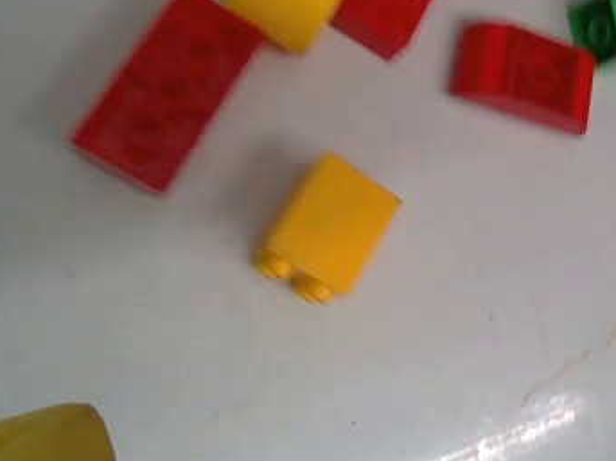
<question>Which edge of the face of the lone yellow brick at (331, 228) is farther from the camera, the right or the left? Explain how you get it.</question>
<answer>Normal (right, down, forward): (0.21, -0.06, -0.98)
Result: The right edge.</answer>
